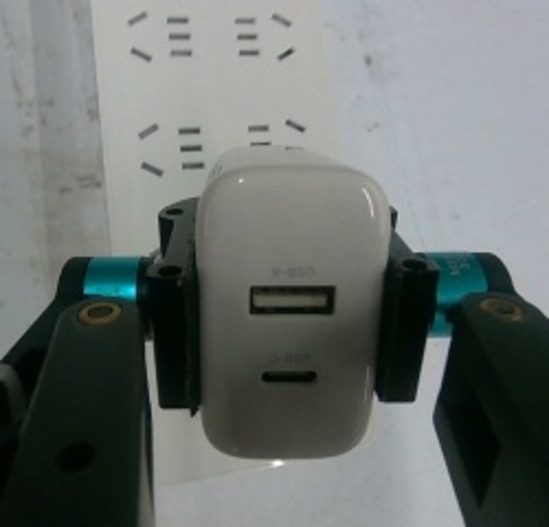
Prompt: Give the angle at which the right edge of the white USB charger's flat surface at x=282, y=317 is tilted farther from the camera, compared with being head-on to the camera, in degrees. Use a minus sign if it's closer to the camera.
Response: 7

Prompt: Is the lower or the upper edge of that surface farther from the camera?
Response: Lower.

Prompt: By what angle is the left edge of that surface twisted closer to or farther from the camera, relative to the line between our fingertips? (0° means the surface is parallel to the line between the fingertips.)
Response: 0 degrees.

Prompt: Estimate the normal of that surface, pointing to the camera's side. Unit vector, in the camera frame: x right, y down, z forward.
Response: x=0.09, y=0.26, z=-0.96

